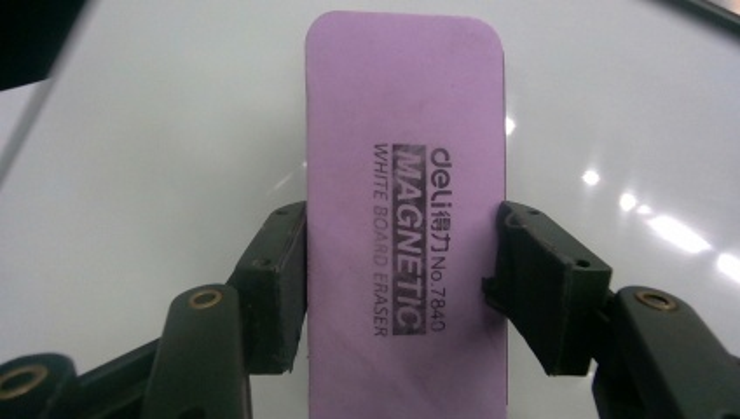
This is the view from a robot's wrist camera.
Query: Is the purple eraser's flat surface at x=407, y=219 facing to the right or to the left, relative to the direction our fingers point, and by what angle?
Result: right by 5 degrees
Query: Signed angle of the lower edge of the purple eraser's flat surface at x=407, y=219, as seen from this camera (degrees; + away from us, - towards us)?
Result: 2
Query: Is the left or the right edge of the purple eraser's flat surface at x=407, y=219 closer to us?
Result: left
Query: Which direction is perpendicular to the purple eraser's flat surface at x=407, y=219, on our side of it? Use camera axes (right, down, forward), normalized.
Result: [0.09, 0.01, -1.00]
